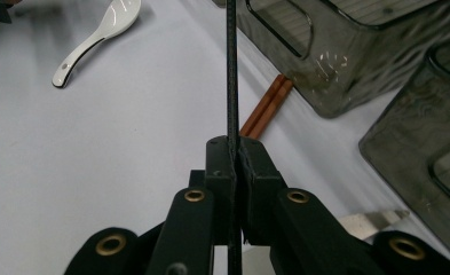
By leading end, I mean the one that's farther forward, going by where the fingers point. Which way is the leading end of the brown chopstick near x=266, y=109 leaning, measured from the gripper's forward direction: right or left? Right.
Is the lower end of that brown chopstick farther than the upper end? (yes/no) No.
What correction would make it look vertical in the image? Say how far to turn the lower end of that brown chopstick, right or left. Turn it right by 34 degrees.
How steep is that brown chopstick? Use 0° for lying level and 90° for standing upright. 1 degree.
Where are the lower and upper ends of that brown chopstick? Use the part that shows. x=246, y=138 and x=287, y=78
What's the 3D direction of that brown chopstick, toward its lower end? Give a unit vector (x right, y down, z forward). x=-0.53, y=0.73, z=-0.43
